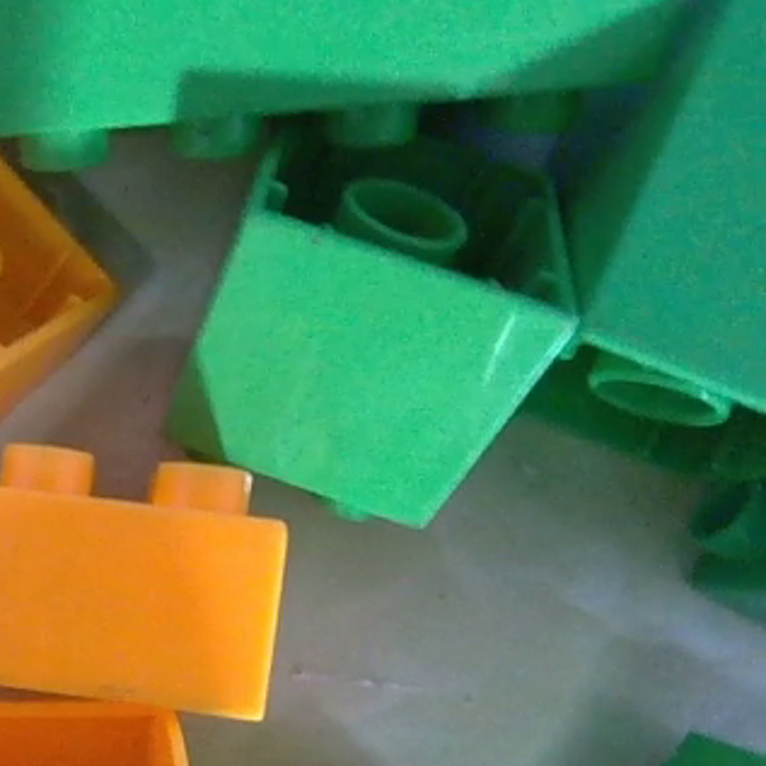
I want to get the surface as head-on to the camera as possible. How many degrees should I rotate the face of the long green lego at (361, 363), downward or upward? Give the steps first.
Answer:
Normal (right, down, forward): x=0.00, y=0.52, z=-0.85
Result: Turn it 30 degrees up
